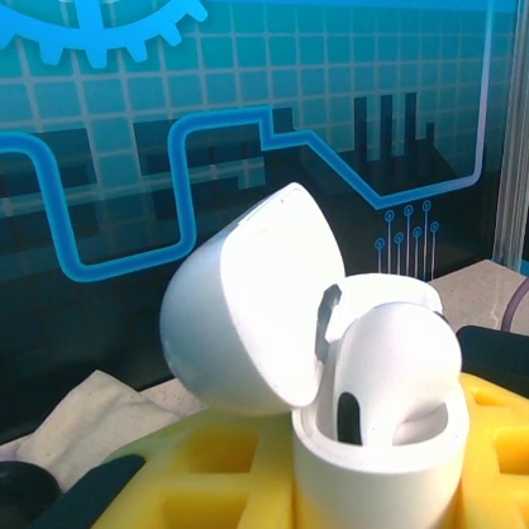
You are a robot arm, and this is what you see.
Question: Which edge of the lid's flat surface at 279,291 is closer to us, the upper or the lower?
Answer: lower

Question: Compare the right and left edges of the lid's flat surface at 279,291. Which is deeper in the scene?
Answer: right

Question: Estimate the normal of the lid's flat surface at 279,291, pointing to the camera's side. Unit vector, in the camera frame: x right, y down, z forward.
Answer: x=0.84, y=-0.42, z=-0.35

